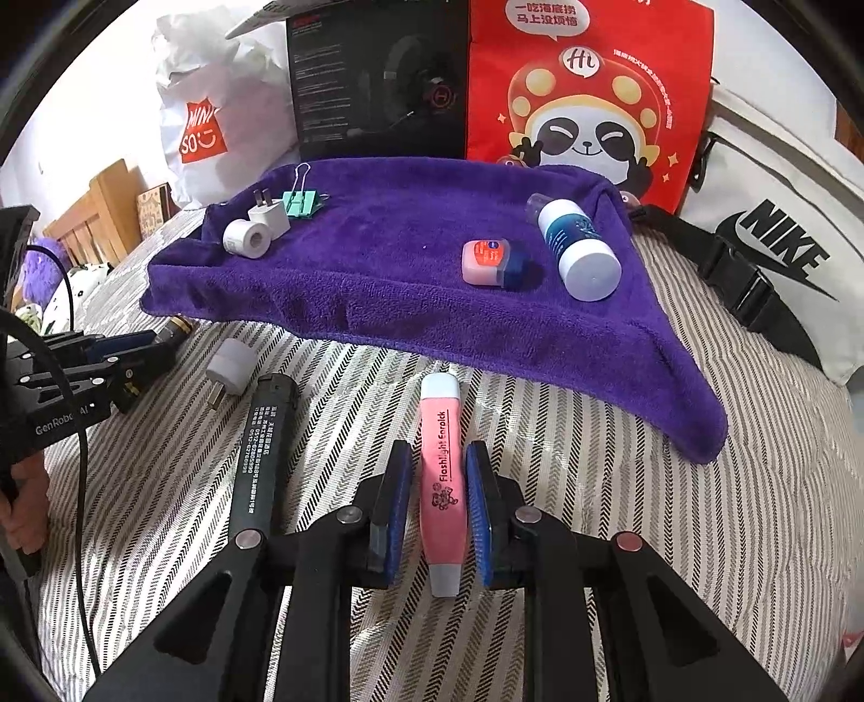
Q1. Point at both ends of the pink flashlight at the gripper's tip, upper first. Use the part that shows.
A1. (439, 372) and (445, 597)

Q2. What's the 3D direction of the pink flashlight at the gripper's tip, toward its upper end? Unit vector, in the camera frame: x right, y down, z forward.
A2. (-0.01, -0.81, 0.59)

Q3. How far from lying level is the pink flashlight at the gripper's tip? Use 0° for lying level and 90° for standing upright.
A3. 5 degrees

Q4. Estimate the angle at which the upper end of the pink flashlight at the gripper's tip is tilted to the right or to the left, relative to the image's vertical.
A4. 2 degrees left

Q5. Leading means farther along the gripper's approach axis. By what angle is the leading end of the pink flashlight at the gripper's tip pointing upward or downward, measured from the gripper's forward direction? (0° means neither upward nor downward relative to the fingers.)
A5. 42 degrees up

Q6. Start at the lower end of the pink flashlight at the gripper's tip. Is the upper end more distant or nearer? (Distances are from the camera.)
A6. more distant

